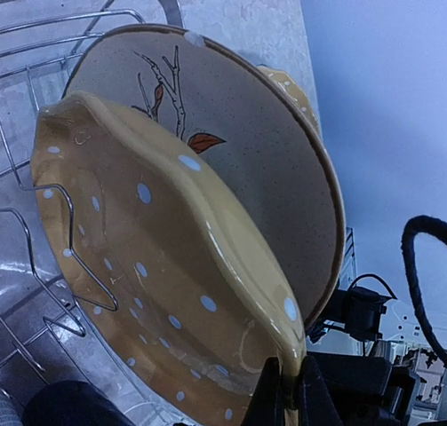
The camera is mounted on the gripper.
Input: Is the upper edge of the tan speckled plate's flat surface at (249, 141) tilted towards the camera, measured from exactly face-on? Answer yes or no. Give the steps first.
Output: Normal (right, down, forward): x=-0.53, y=0.43, z=-0.73
Result: yes
